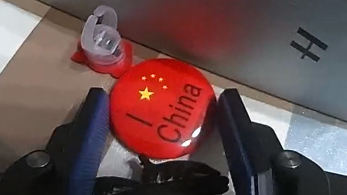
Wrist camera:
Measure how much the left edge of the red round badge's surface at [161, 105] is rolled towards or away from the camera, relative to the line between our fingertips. Towards by 2 degrees
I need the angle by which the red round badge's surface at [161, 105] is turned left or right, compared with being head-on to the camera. Right by 2 degrees
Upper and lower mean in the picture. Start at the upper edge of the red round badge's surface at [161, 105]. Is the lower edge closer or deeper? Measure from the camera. Closer
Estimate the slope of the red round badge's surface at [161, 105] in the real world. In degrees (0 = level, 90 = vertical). 2 degrees
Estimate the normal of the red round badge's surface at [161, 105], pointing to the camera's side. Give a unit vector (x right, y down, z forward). (0.06, -0.39, -0.92)
